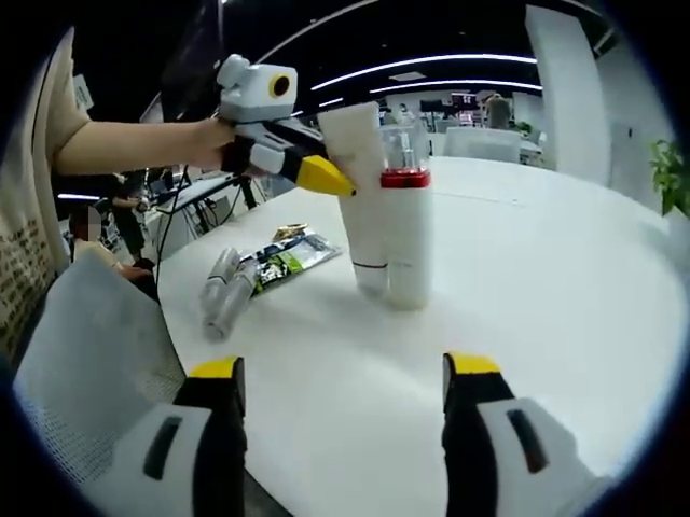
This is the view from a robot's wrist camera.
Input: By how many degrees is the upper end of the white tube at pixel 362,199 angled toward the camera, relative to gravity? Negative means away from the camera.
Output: -2
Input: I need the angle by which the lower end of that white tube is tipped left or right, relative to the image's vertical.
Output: right by 6 degrees
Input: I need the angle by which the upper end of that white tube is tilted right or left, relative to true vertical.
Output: right by 3 degrees
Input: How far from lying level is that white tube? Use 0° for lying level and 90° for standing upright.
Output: 86 degrees
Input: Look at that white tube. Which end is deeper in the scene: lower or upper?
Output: lower
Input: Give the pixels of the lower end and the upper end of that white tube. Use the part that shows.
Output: 370,295 and 350,104
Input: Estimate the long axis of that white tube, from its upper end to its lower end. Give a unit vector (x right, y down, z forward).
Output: (0.13, 0.86, 0.50)
